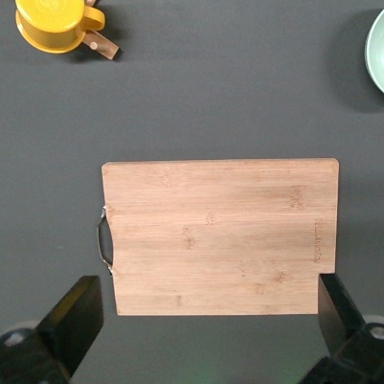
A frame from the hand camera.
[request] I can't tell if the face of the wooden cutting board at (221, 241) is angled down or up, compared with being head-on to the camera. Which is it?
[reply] Down.
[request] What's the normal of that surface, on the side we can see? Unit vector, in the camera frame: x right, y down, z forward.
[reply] [-0.13, 0.29, -0.95]
